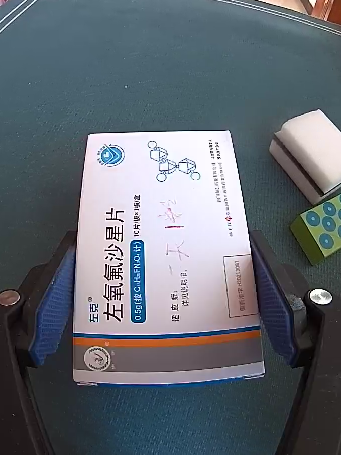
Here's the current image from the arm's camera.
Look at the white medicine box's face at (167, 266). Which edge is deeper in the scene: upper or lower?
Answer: the upper edge
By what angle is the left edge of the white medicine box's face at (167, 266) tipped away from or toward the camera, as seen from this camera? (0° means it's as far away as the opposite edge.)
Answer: 2° toward the camera
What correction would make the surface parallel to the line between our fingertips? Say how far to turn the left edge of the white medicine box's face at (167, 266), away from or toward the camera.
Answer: turn it 1° away from the camera
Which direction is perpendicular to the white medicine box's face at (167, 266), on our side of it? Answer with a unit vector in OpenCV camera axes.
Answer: (0.04, -0.36, -0.93)
